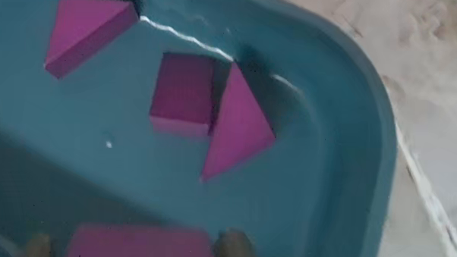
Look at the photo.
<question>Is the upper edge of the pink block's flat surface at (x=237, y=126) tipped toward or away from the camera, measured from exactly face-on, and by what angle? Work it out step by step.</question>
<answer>Normal (right, down, forward): x=0.08, y=-0.13, z=-0.99
Result: away by 8°</answer>
